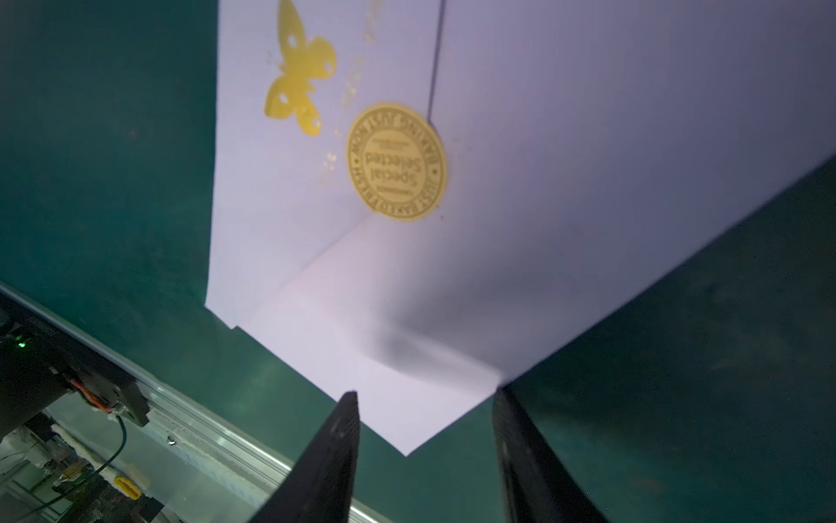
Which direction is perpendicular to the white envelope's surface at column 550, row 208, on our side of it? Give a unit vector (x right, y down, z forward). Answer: x=-0.35, y=0.52, z=-0.78
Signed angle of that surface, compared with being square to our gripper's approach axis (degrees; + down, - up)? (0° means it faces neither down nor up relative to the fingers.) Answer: 4
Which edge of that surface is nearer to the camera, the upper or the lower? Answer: upper
